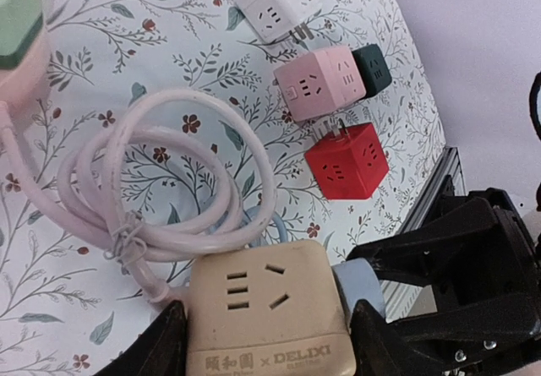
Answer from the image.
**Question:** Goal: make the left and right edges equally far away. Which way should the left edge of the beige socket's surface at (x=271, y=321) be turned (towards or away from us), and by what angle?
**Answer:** turn it towards us by 6°

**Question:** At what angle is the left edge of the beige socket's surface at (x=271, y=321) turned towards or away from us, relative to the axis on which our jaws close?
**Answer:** away from us by 7°

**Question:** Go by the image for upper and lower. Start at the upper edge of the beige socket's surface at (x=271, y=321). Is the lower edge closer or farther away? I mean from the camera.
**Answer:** closer

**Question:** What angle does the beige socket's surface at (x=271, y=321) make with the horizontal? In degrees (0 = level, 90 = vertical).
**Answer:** 62°

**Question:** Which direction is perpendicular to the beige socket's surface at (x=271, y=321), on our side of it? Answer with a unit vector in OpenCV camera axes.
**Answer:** [-0.11, -0.75, -0.66]

